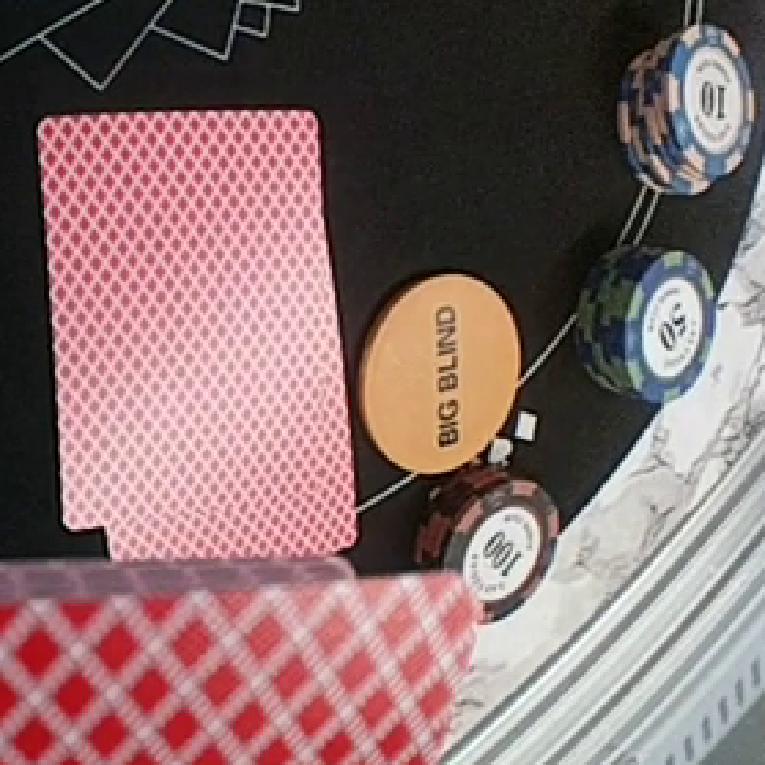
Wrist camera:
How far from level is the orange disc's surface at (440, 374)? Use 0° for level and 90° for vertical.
1 degree.
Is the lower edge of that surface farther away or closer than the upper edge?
Farther away.
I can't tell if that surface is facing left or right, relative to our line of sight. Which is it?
Right.
